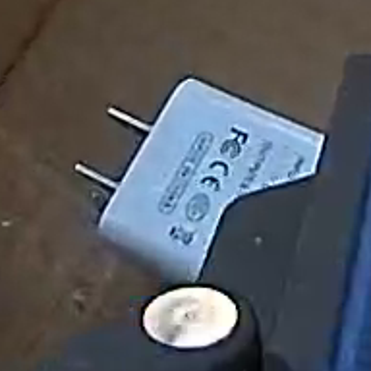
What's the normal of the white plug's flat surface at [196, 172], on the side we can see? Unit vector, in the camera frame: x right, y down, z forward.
(-0.38, -0.35, -0.86)
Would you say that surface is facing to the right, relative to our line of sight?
No.
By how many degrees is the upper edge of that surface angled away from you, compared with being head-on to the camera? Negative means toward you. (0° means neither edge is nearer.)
23
